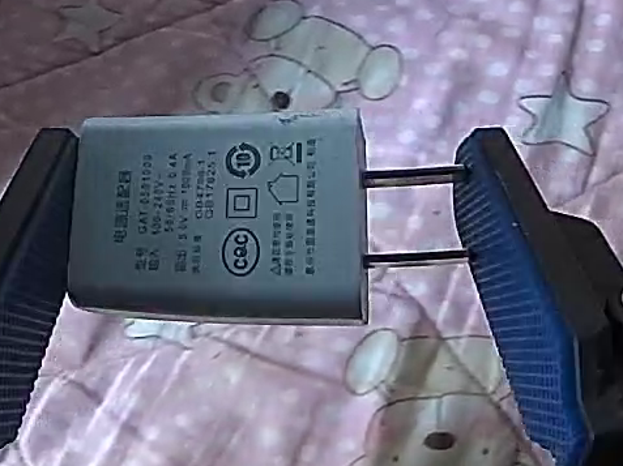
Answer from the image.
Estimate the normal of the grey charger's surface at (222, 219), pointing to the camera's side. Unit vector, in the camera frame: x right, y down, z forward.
x=-0.06, y=-0.14, z=-0.99
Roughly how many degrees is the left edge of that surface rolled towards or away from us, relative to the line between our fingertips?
6 degrees away
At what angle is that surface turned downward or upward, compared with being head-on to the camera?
9 degrees up
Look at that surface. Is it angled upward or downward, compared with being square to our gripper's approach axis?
up
